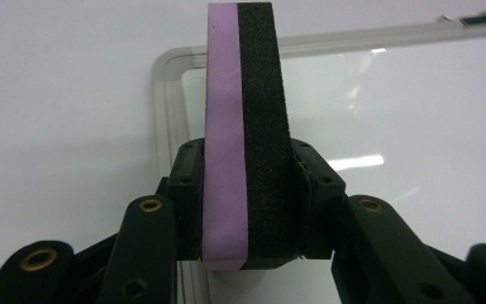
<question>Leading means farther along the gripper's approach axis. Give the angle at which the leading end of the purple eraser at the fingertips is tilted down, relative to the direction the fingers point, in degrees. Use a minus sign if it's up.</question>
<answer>-52</answer>
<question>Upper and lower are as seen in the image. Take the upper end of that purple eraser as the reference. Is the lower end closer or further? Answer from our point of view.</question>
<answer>closer</answer>
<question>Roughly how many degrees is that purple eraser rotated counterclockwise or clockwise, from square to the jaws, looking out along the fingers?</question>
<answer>0 degrees</answer>
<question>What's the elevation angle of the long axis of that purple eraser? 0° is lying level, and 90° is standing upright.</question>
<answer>6 degrees</answer>
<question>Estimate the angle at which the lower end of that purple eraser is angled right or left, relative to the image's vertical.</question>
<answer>0 degrees</answer>
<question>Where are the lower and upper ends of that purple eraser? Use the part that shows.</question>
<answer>(224,270) and (224,4)</answer>
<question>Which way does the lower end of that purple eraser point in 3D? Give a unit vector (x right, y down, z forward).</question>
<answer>[0.03, 0.94, -0.35]</answer>
